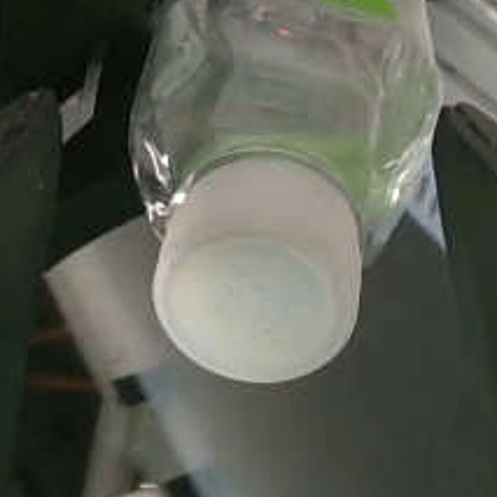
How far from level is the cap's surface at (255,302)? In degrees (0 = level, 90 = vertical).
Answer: 51°
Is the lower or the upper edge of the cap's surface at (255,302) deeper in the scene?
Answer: The lower edge
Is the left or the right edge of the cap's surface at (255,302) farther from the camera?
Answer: The left edge
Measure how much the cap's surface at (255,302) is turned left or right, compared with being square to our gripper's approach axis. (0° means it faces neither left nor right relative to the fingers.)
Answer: Left by 8°
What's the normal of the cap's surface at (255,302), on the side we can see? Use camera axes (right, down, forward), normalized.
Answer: [-0.13, 0.56, -0.82]
